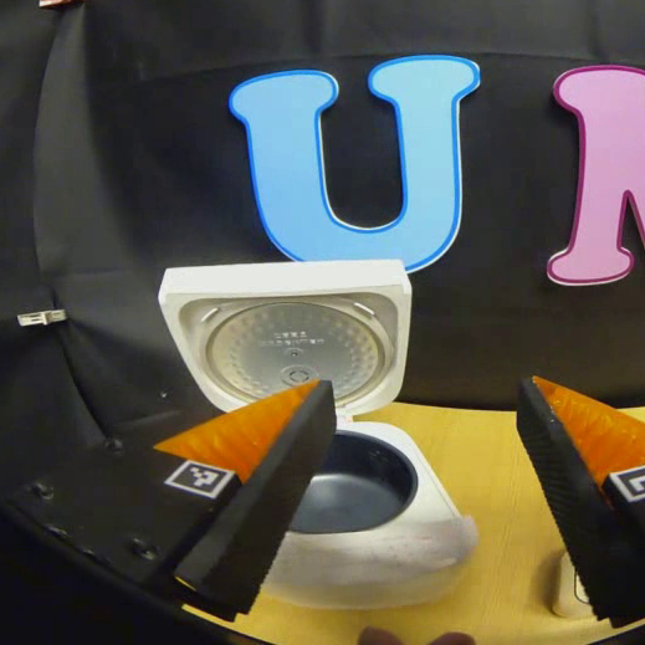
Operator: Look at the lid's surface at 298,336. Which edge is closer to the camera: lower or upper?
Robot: the upper edge
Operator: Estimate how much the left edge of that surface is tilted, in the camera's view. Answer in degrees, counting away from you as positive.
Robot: -2
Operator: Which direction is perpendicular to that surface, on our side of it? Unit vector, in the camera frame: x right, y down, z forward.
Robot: [0.07, 0.71, -0.70]
